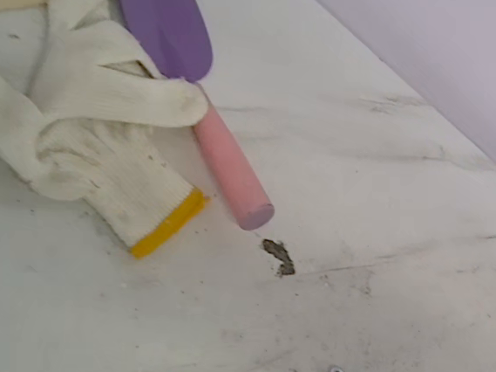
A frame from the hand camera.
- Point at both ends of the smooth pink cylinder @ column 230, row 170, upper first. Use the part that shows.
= column 198, row 109 and column 260, row 226
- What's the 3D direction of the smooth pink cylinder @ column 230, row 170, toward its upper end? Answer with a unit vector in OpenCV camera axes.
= x=-0.42, y=-0.76, z=0.49
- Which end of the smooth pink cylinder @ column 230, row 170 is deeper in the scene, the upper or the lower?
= upper
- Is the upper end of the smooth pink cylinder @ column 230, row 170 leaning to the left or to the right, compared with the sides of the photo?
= left
